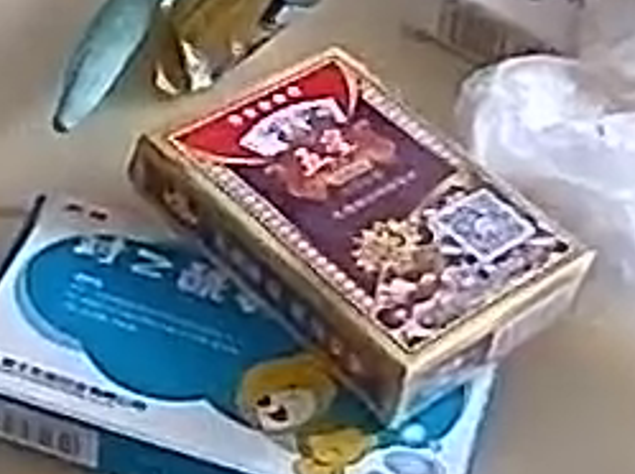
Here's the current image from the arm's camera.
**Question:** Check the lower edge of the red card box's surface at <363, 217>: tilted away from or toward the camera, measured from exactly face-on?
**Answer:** toward the camera

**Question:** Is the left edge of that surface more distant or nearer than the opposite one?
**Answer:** nearer

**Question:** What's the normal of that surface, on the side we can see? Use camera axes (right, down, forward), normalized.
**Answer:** [0.12, -0.71, -0.69]

